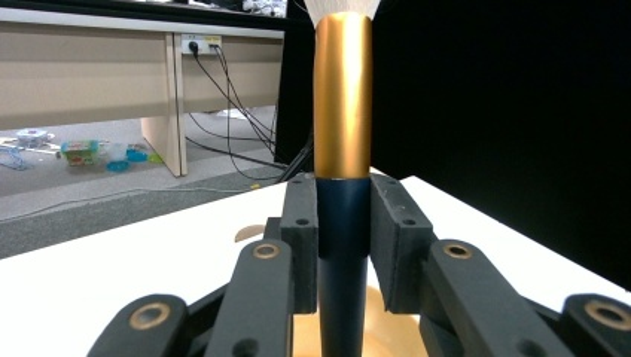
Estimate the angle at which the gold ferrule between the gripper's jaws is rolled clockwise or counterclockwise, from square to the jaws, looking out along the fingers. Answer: 0 degrees.
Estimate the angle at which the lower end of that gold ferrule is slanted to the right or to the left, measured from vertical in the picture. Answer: 1 degree to the left.
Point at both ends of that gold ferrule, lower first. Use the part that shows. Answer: (342, 178) and (344, 12)
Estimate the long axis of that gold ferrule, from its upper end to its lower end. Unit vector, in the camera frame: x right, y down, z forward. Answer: x=0.00, y=0.99, z=0.15
